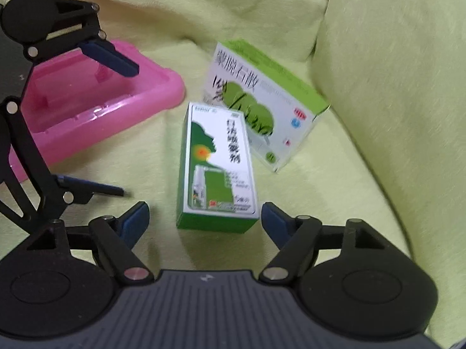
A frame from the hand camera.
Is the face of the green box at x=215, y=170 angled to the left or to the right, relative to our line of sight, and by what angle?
19 deg to the right

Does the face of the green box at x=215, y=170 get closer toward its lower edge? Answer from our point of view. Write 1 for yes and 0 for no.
1

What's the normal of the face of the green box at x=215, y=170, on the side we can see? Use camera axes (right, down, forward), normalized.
x=0.33, y=-0.54, z=-0.77

